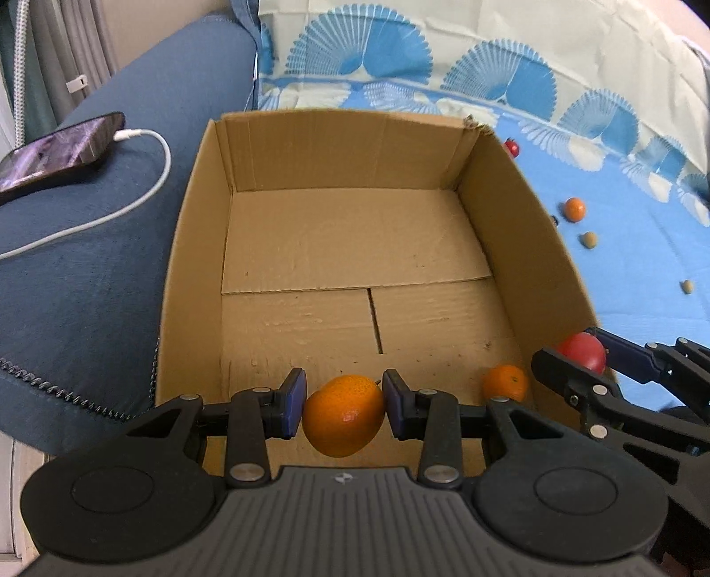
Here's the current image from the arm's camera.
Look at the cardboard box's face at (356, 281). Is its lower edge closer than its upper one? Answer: Yes.
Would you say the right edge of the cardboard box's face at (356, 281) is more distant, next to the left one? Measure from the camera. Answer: Yes.
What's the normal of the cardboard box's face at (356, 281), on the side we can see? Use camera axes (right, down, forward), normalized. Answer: (0.12, -0.49, -0.86)
